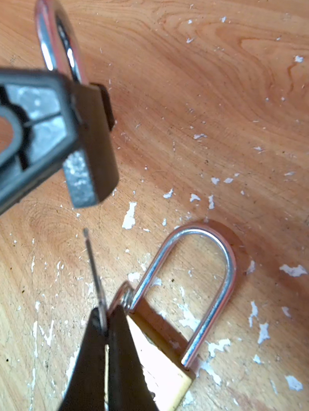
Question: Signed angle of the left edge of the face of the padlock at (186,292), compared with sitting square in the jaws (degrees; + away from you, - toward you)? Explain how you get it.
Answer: Normal (right, down, forward): (-0.33, -0.18, -0.92)
Line between the fingertips: (0.98, -0.02, 0.19)
Result: 30

